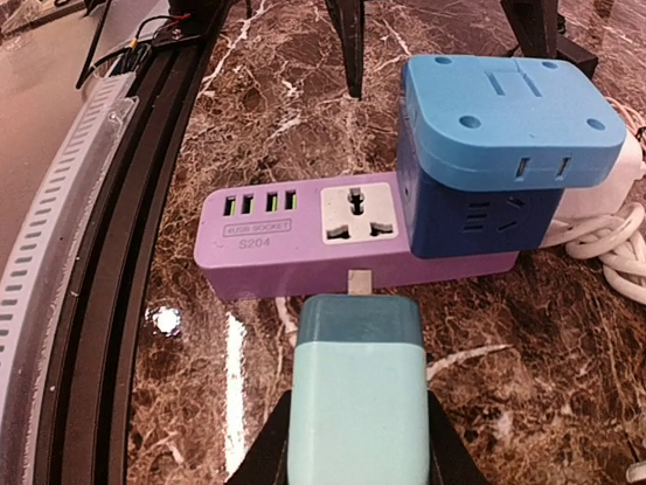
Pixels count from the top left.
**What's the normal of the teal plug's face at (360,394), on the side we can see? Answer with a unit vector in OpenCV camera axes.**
[-0.06, -0.64, -0.77]

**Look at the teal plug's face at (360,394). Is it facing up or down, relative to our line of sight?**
up

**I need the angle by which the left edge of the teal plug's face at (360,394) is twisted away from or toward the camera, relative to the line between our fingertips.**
toward by 1°

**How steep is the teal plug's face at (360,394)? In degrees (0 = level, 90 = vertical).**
5°

